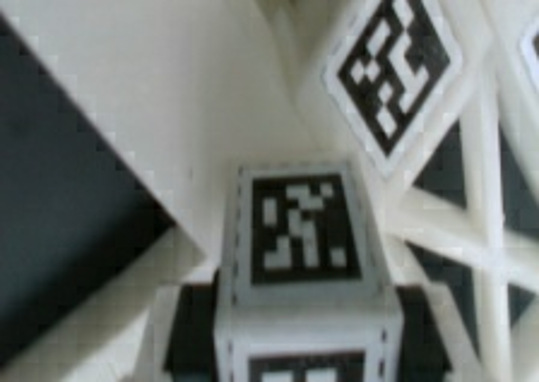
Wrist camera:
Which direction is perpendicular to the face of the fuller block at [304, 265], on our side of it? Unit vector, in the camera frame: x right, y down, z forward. x=0.00, y=-0.81, z=-0.58
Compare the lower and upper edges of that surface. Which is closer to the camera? the lower edge
